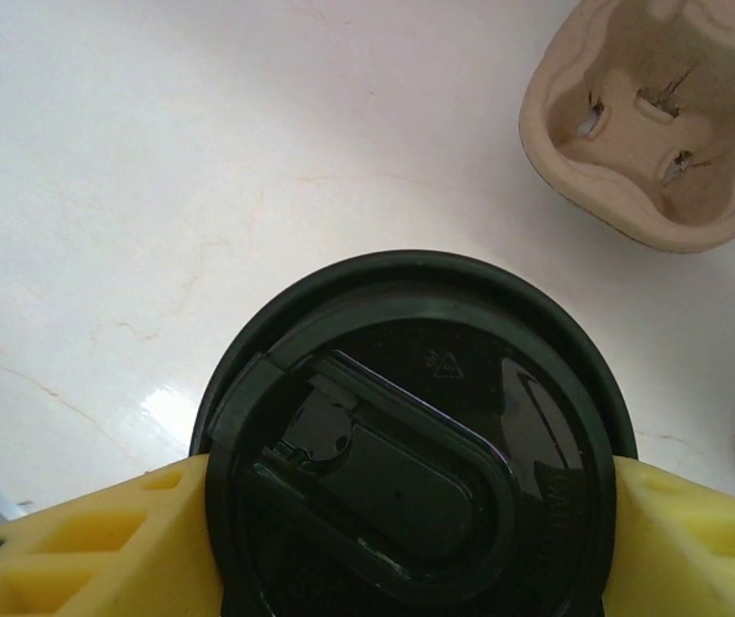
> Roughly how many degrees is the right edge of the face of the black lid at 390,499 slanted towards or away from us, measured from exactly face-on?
towards us by 2 deg
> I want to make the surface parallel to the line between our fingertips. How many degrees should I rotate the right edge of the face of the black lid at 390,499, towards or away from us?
0 deg
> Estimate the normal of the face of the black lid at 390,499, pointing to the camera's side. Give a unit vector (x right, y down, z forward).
(-0.08, -0.12, -0.99)
